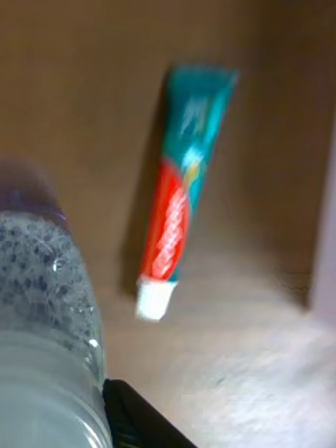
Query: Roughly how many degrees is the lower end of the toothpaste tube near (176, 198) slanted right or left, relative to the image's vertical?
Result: 13° left
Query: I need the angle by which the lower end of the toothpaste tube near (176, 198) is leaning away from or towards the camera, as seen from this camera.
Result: 0°
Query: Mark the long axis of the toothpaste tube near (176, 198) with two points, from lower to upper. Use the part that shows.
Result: (148, 319) and (206, 67)
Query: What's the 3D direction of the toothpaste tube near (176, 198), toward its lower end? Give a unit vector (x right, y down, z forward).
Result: [-0.21, 0.98, 0.05]
